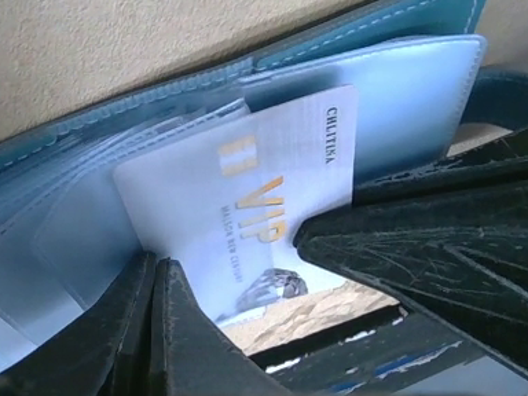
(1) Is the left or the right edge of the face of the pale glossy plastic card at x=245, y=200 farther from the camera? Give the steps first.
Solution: Normal (right, down, forward): x=0.41, y=0.70, z=-0.59
Result: the right edge
